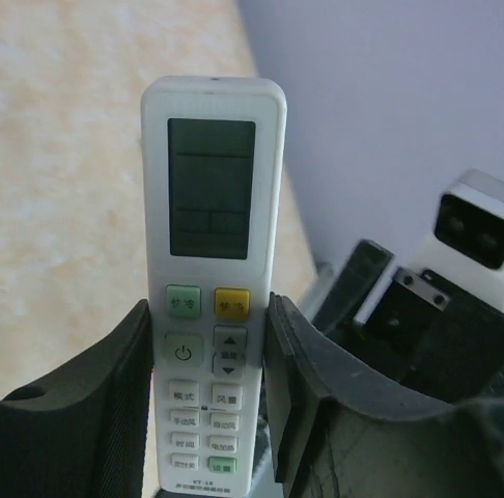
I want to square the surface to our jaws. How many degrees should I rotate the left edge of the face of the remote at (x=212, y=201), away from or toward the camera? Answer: turn it toward the camera by 2°
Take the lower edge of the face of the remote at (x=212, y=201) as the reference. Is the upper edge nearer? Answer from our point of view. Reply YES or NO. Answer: YES
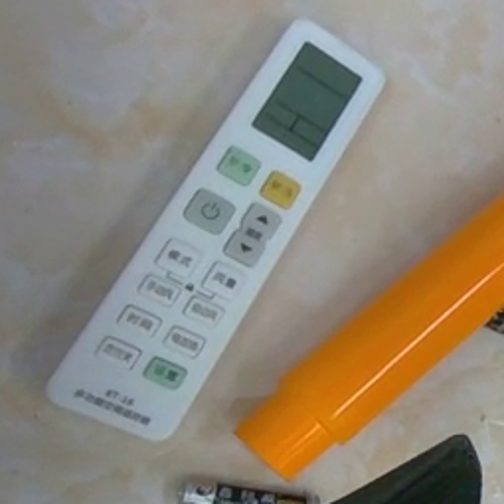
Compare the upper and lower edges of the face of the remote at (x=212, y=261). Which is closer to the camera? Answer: lower
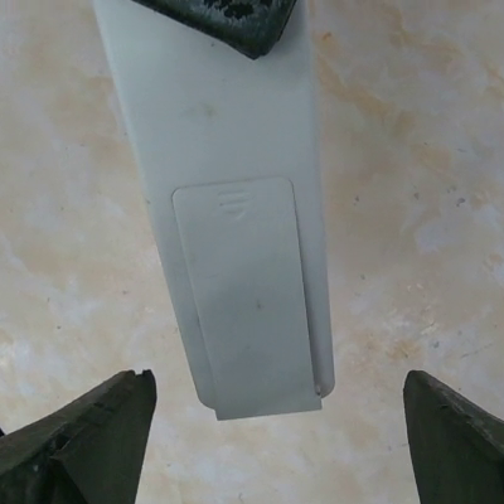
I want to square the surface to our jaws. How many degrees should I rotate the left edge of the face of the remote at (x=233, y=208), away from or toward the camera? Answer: turn it away from the camera by 3°
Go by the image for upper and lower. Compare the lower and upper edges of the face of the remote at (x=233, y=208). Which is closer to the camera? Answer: upper
